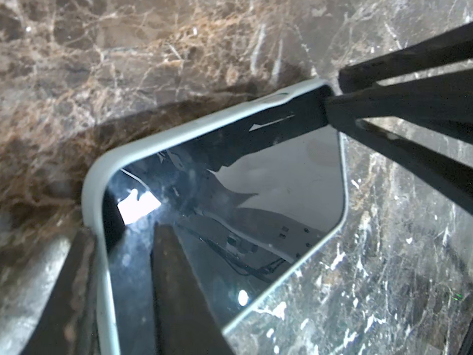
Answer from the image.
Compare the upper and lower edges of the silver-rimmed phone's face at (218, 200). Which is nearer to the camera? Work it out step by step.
Normal (right, down, forward): (0.79, 0.19, -0.58)
Result: The upper edge.
